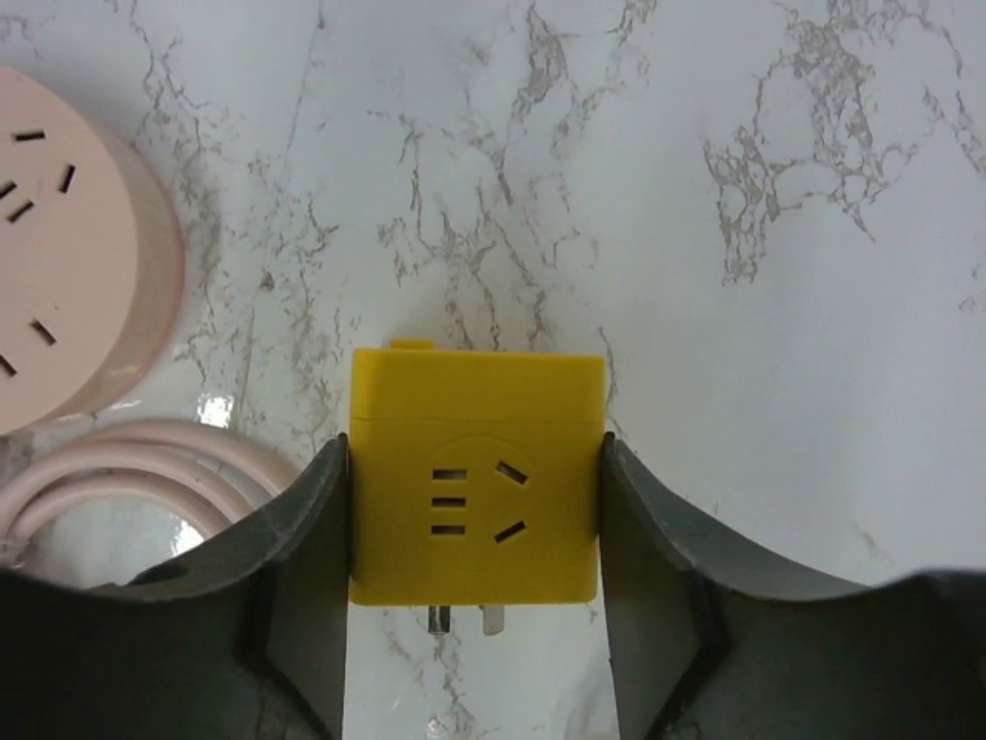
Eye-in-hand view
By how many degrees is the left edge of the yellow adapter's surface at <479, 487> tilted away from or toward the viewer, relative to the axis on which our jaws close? 6 degrees toward
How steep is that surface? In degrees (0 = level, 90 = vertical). 2 degrees
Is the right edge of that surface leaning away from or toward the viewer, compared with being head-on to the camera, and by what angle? 6 degrees away
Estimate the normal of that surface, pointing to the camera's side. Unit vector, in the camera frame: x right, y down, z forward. (0.12, -0.01, -0.99)
